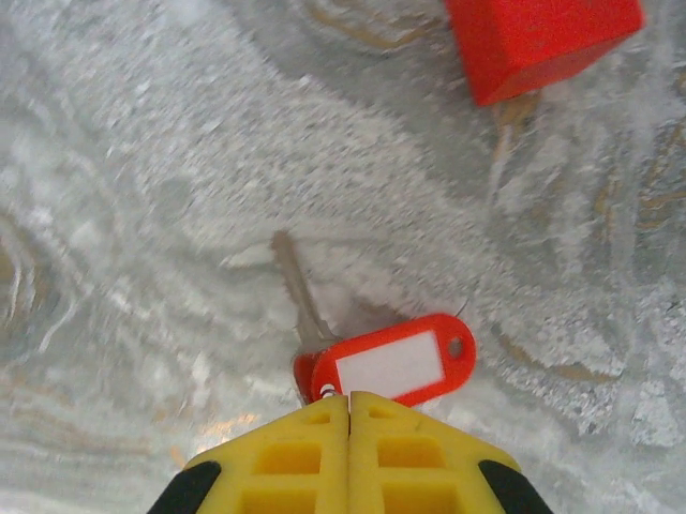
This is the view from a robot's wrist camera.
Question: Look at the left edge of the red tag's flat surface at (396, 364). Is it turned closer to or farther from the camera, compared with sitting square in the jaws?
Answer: Closer to the camera

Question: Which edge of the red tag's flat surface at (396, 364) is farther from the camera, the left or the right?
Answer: The right edge

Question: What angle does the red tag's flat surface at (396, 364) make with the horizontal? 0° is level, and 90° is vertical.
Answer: 16 degrees

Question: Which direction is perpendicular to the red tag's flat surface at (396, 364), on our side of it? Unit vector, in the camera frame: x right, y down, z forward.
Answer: (0.20, -0.09, -0.98)

